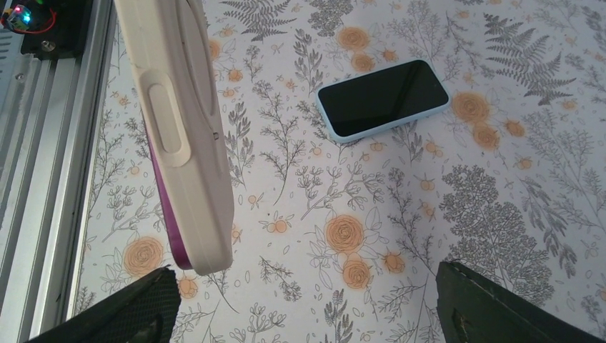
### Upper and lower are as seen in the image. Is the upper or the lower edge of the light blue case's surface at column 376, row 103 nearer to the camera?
the lower edge

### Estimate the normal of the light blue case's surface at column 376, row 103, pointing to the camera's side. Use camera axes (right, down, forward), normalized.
(0.00, -0.37, -0.93)

